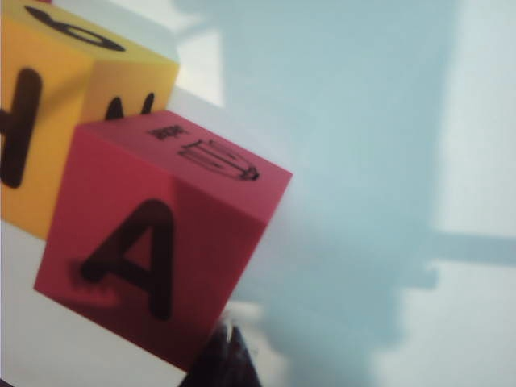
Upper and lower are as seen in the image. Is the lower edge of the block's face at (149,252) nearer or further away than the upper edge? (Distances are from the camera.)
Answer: further away
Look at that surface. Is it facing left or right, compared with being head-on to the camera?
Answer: left
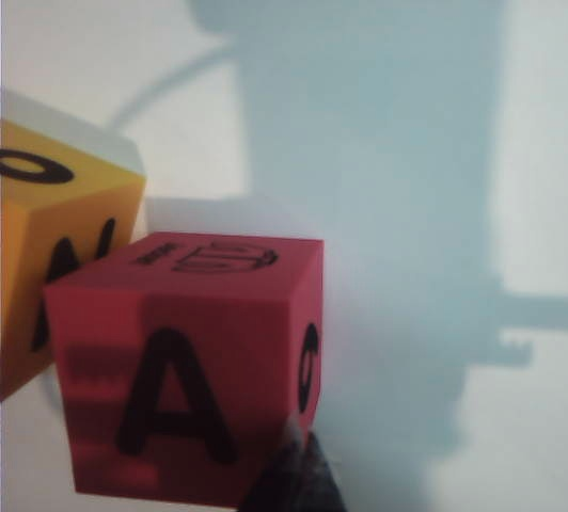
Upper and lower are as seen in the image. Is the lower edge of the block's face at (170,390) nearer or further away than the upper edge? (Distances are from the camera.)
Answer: further away
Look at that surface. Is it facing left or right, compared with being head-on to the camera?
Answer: left
